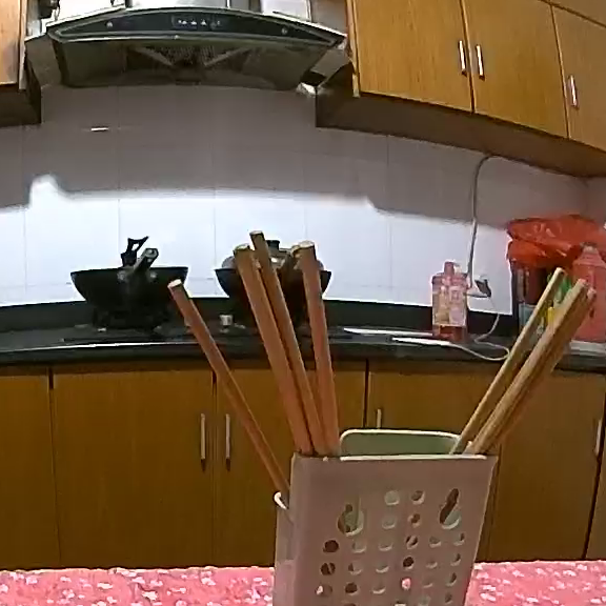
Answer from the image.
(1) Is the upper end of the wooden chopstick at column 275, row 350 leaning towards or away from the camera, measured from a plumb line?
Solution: towards
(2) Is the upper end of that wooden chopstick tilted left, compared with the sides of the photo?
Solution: yes
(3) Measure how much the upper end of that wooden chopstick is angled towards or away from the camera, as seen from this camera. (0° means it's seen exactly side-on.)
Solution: towards by 21°
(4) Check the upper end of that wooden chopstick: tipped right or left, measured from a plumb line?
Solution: left
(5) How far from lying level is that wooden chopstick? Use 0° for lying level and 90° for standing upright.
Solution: 65°
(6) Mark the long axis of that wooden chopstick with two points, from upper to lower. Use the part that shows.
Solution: column 239, row 246 and column 308, row 456
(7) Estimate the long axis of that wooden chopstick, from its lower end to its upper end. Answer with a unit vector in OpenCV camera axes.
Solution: [-0.27, -0.92, -0.29]
